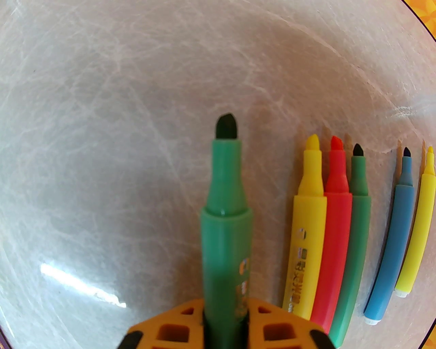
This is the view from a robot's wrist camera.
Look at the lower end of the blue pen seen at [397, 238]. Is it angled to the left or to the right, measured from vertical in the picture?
left

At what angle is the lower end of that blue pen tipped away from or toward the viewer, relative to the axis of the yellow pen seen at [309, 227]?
toward by 6 degrees

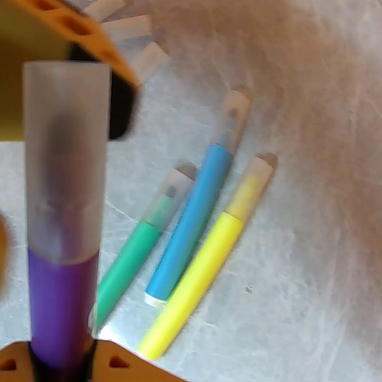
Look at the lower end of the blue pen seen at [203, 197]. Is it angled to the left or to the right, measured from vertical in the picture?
left

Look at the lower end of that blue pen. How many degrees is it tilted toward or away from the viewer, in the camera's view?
toward by 13 degrees

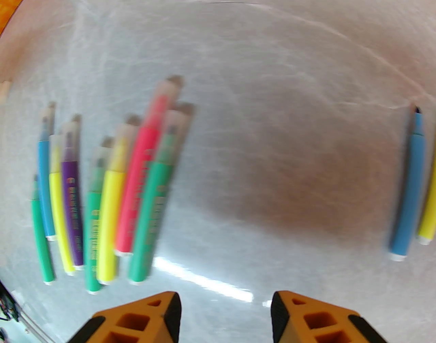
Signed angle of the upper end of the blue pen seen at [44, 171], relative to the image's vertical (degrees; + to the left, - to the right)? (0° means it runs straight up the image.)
1

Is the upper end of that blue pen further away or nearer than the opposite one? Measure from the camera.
further away

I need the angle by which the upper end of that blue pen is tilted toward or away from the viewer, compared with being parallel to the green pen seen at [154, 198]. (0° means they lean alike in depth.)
away by 19 degrees

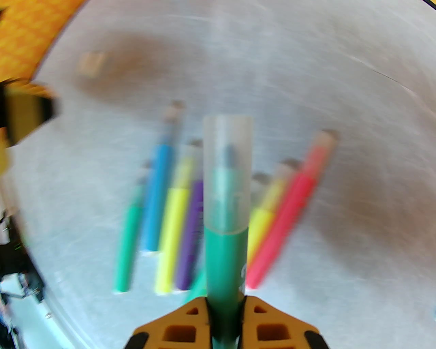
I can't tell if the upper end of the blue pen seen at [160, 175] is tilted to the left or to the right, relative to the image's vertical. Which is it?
right

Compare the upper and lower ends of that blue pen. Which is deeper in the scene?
upper

